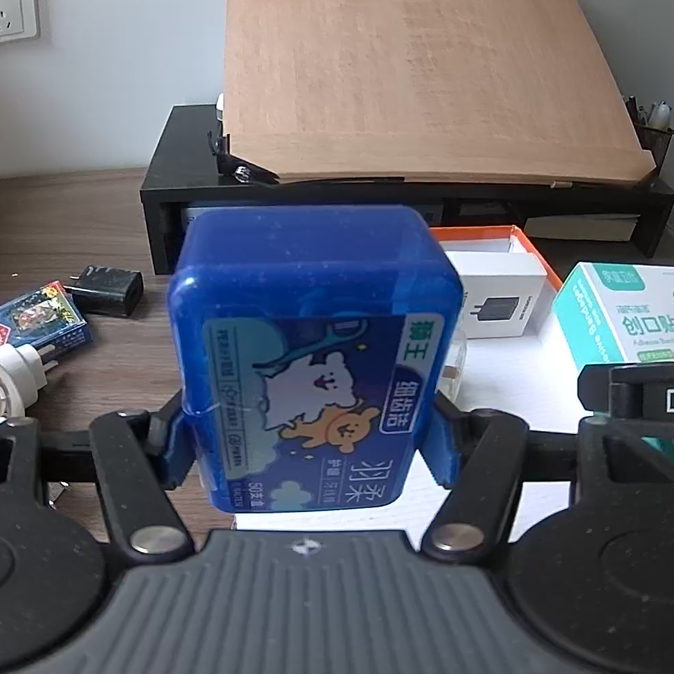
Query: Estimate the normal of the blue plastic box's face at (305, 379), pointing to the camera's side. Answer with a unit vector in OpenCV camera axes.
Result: x=0.13, y=0.64, z=-0.76
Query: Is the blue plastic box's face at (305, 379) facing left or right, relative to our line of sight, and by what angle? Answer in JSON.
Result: {"direction": "right", "degrees": 7}
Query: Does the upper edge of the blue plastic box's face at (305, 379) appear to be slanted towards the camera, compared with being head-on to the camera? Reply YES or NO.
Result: YES
